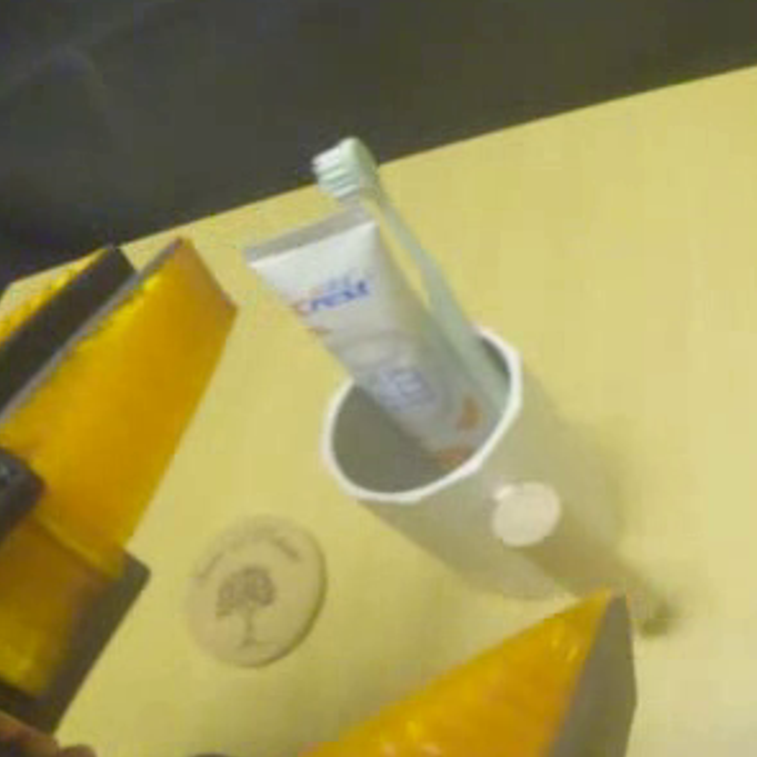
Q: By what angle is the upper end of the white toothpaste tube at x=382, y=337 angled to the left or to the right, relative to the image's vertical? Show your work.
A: Ends: upper x=295, y=218; lower x=476, y=451
Result: 38 degrees to the left
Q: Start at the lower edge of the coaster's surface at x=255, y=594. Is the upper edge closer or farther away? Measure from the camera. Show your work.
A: Normal (right, down, forward): [-0.51, -0.57, -0.64]
Result: farther away
